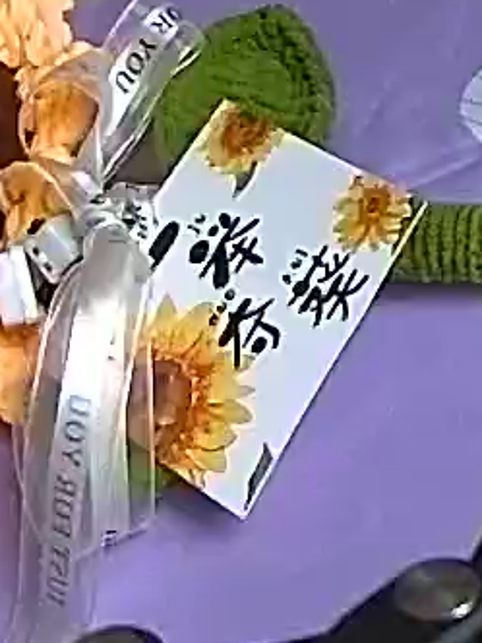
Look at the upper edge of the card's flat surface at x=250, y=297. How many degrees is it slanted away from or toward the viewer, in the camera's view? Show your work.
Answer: Normal (right, down, forward): [-0.40, -0.41, -0.82]
Result: Away from the viewer by 27 deg.
